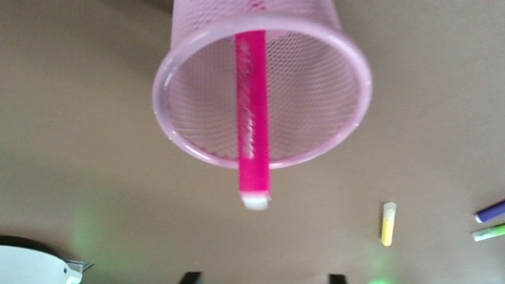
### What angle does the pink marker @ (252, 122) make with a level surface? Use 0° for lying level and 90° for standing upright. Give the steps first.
Ends: upper (248, 31); lower (257, 210)
Axis, lower to upper (right, down, forward): [-0.05, -1.00, -0.06]
Up: [0.07, 0.80, -0.60]
Result: 50 deg.

